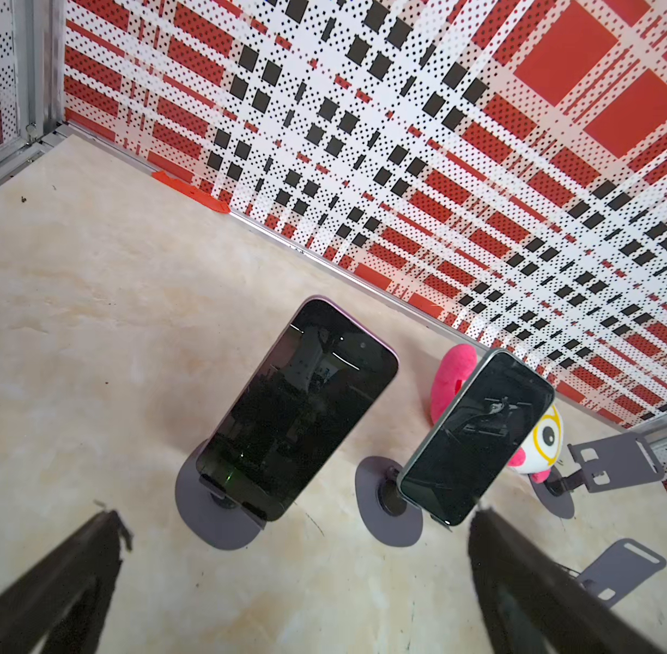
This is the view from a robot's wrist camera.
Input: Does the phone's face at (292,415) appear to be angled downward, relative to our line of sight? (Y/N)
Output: Y
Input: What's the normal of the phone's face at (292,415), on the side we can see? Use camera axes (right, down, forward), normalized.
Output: (0.01, 0.28, -0.96)
